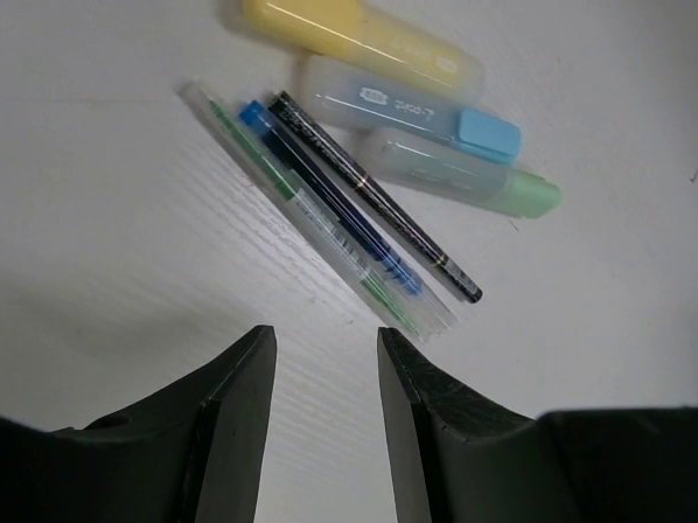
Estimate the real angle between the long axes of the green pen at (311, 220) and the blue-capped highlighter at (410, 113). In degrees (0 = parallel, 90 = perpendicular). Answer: 37°
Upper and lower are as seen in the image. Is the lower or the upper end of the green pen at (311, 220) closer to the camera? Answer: the upper end
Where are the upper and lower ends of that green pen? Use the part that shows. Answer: (187, 85) and (423, 341)
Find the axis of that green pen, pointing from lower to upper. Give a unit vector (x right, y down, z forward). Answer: (-0.62, -0.67, -0.42)
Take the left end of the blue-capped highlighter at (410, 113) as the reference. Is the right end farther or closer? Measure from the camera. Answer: farther
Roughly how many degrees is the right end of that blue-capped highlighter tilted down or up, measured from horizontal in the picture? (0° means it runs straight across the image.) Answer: down by 16°
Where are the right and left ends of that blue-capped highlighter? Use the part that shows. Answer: (522, 145) and (301, 82)
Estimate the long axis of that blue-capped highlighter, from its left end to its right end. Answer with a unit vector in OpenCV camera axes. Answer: (0.90, 0.10, 0.43)
